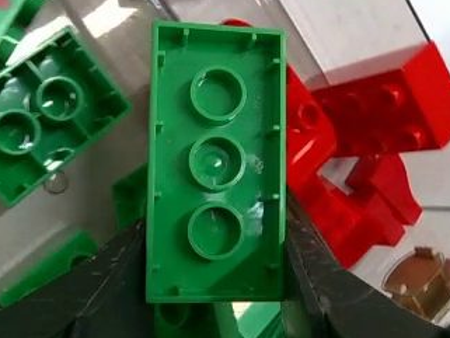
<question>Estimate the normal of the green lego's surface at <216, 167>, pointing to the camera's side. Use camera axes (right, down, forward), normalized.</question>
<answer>(0.17, -0.14, -0.97)</answer>
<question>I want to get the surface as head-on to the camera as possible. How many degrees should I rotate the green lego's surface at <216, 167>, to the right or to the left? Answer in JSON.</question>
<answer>{"turn": "left", "degrees": 9}</answer>
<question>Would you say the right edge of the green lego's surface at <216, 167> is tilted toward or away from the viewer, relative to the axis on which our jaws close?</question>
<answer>Away.</answer>
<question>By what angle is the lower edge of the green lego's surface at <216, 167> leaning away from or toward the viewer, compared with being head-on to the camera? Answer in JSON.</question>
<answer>{"direction": "toward", "degrees": 9}</answer>
